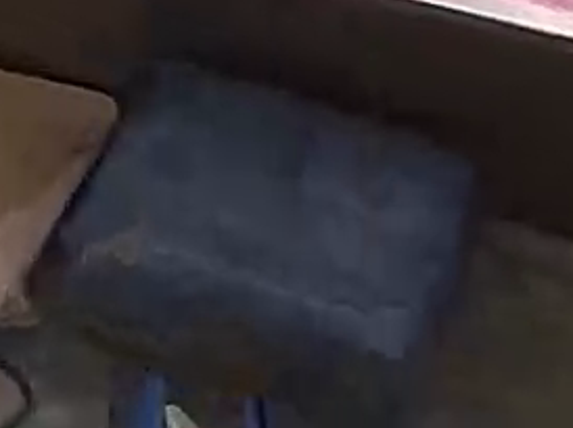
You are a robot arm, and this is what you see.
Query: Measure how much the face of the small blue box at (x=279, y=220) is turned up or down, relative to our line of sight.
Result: up by 29 deg
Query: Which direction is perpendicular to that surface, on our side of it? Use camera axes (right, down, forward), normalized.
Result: (-0.06, -0.49, -0.87)
